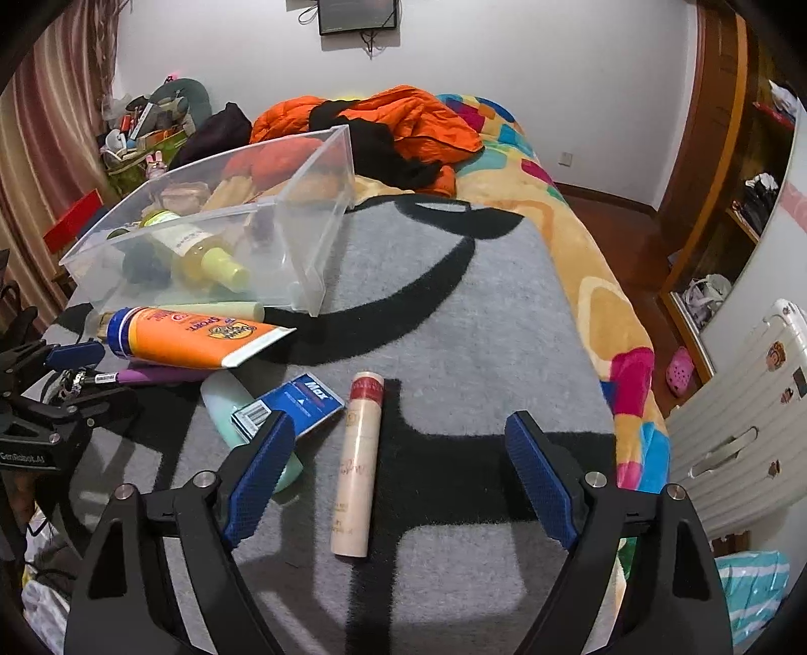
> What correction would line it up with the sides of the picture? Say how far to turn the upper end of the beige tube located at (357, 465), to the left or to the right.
Turn it left by 7°.
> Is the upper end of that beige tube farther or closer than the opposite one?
Farther.
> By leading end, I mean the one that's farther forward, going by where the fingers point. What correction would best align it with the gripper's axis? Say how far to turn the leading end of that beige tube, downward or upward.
Turn it down by 39°.
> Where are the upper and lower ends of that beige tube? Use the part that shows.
(369, 372) and (347, 558)
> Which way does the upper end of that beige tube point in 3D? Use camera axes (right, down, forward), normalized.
[0.05, -0.79, 0.61]
